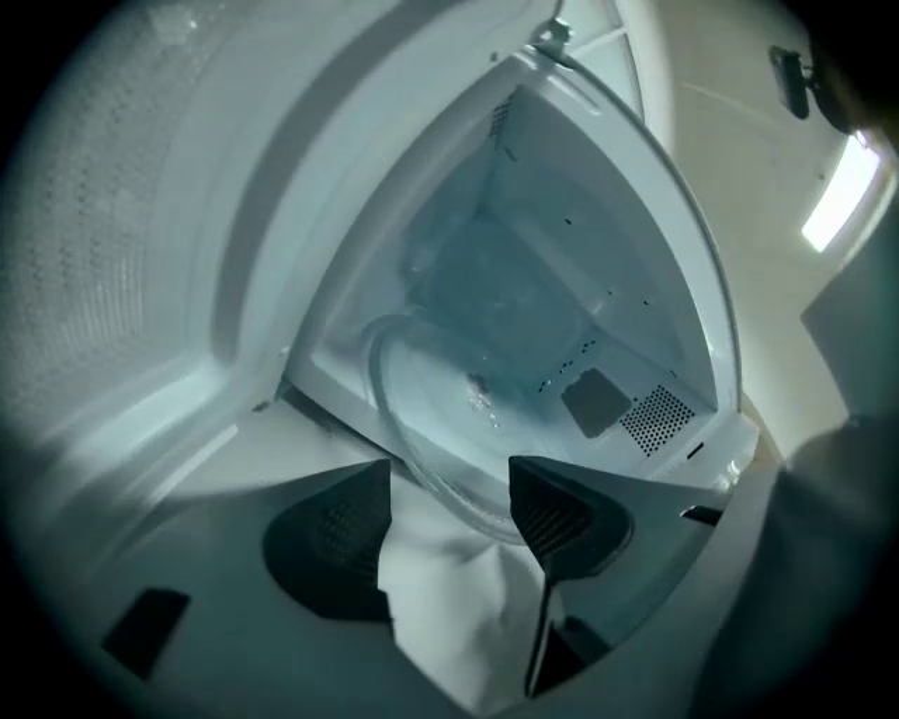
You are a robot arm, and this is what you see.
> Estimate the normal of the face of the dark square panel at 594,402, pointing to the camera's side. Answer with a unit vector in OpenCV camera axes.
(-0.74, -0.64, -0.22)
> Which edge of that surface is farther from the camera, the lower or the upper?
Upper
